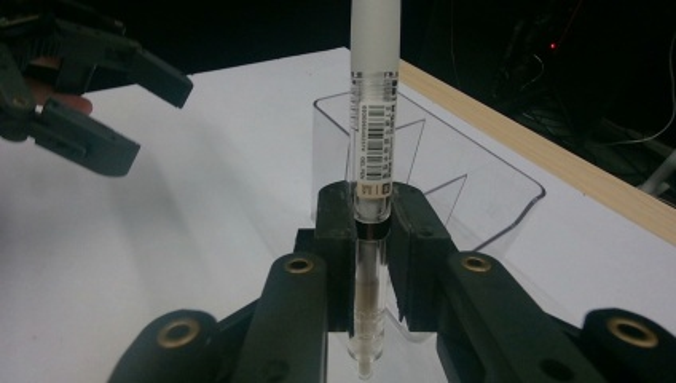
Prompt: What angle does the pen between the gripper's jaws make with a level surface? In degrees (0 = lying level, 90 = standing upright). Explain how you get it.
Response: Ends: lower [368, 379]; upper [376, 0]
Axis, upper to lower (right, down, forward): (0.02, 0.93, 0.38)
Up: (0.08, -0.74, -0.67)
Result: 70 degrees

